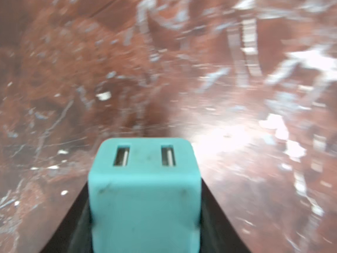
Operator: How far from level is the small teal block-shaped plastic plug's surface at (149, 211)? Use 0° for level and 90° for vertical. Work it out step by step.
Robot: Normal (right, down, forward): x=0.09, y=0.37, z=-0.93
Up: x=0.13, y=0.37, z=-0.92
Result: 3°
